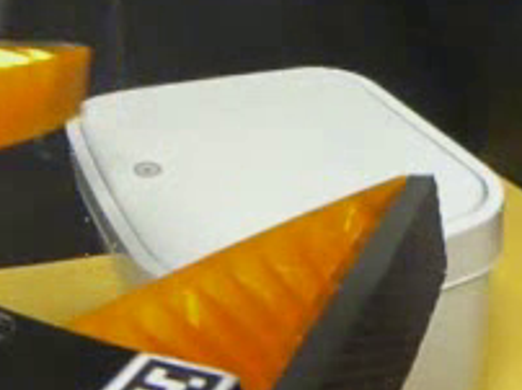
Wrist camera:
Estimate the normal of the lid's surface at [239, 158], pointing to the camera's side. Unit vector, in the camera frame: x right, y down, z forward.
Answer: [-0.08, -0.79, -0.61]
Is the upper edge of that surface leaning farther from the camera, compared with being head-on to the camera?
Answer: Yes
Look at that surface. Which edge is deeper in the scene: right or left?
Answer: The left edge
